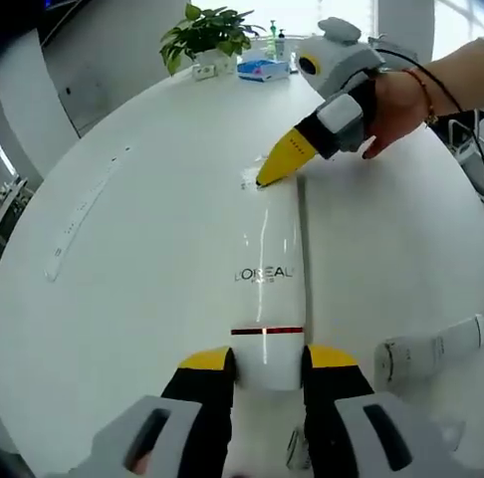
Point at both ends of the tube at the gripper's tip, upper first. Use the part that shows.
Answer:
x=270, y=158 and x=267, y=390
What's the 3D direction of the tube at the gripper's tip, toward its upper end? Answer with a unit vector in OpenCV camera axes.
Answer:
[0.08, -0.83, 0.56]
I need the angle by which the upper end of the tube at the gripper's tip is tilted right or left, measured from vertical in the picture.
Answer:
right by 1 degree
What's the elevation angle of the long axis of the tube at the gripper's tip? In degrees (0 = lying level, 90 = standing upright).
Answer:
0 degrees
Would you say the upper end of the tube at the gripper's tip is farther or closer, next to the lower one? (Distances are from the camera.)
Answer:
farther
